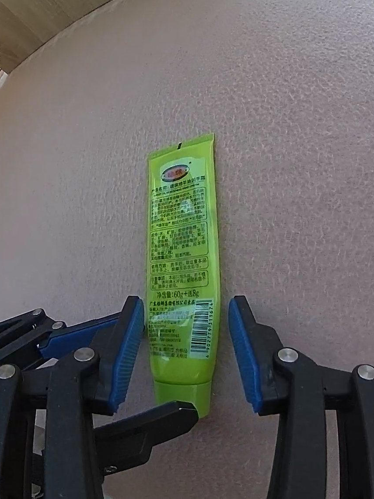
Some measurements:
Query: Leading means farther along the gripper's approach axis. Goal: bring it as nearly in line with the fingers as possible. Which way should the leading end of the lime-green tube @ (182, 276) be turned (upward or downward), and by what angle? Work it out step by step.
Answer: Ends: upper (181, 133); lower (183, 417)
Axis, lower to upper (right, down, forward): [-0.01, -0.96, 0.26]
Fingers: [-0.01, -0.31, 0.95]
Result: Turn it down by 56°.
